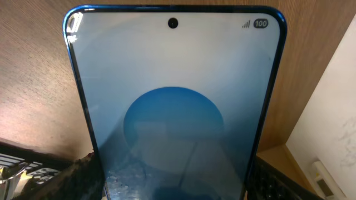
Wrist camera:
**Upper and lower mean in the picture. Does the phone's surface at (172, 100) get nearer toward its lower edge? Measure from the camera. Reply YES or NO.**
NO

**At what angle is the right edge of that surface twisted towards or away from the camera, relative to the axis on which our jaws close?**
2 deg towards

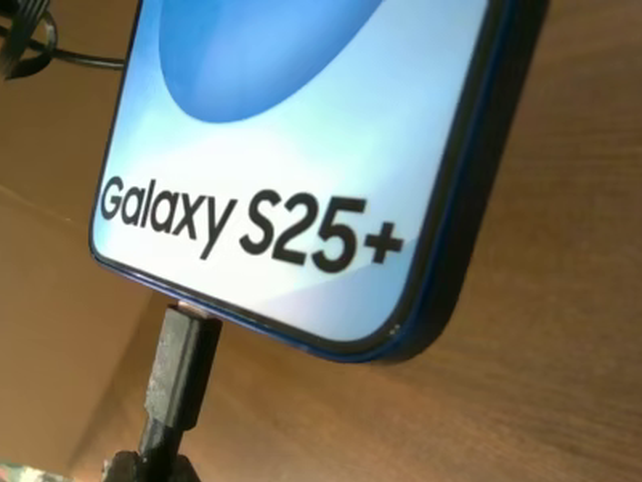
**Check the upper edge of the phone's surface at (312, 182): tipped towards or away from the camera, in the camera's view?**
away

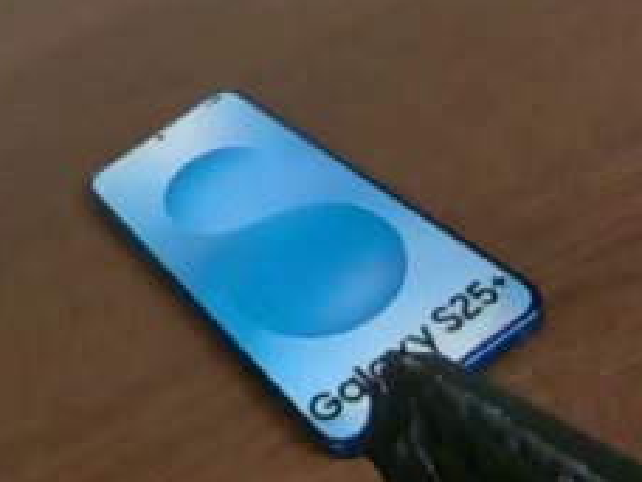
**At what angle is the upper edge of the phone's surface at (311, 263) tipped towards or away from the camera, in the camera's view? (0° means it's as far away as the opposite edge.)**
41 deg away

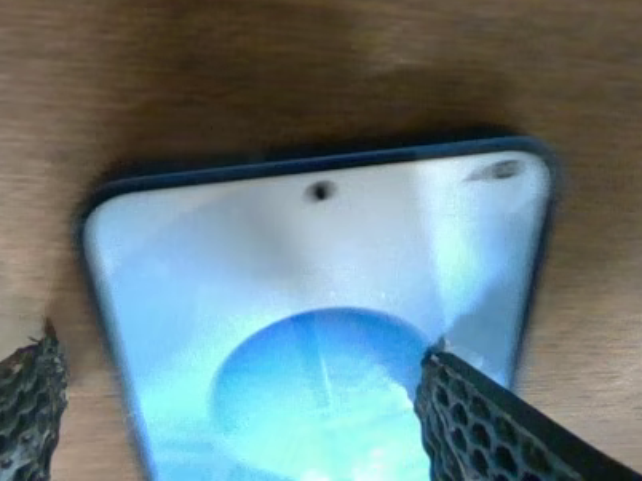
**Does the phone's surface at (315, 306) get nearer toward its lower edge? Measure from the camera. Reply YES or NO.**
NO

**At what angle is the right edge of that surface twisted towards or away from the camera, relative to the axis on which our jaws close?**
5 deg away

